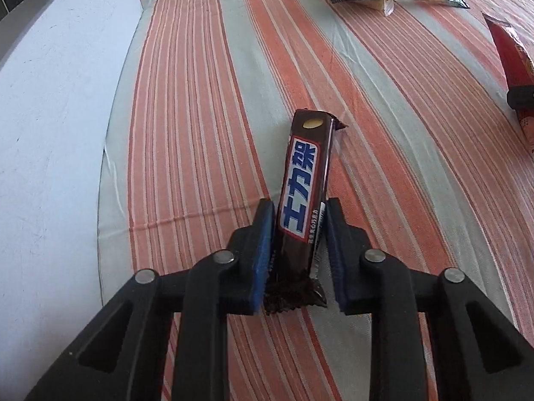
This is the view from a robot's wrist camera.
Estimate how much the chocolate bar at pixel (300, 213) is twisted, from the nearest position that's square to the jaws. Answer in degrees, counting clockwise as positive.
9
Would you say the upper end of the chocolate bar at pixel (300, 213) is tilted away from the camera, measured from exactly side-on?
yes
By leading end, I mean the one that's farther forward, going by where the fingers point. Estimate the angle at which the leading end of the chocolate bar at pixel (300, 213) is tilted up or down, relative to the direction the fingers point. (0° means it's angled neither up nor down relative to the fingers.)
46 degrees up
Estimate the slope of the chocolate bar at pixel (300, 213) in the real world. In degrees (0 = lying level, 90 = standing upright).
5 degrees
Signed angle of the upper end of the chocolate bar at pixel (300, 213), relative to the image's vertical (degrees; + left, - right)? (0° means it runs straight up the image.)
-7
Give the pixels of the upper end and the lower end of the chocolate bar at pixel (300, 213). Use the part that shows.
(311, 110) and (287, 316)
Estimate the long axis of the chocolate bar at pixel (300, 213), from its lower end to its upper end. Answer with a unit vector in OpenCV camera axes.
x=0.16, y=-0.96, z=0.24
